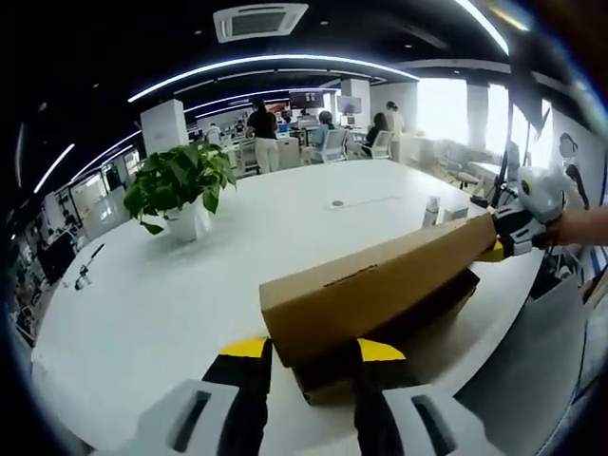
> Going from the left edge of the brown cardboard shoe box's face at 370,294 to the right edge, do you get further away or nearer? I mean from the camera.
further away
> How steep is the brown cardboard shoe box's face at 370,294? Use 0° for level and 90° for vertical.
53°
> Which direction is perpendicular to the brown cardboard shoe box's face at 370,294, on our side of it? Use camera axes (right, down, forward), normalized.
[0.25, -0.17, -0.95]
